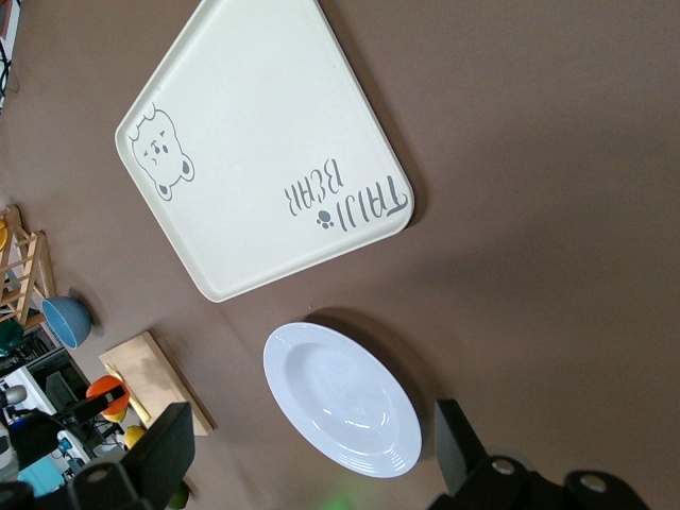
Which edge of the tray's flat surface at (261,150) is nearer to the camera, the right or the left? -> The right edge
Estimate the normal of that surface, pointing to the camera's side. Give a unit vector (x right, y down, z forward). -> x=-0.55, y=0.41, z=-0.72
